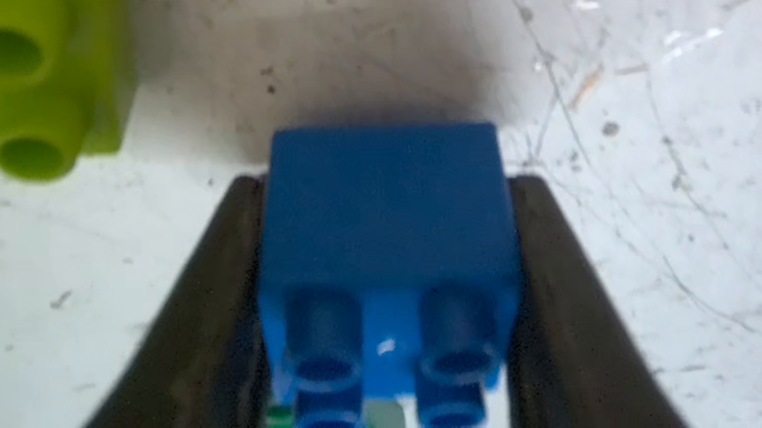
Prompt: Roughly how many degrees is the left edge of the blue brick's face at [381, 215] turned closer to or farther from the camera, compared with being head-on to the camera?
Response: 3° closer

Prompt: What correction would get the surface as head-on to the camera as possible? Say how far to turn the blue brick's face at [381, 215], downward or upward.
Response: Turn it 37° down

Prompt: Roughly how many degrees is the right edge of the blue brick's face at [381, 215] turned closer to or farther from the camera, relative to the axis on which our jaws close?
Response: 3° farther

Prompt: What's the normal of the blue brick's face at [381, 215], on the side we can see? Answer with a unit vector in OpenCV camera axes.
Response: [0.05, -0.61, -0.79]

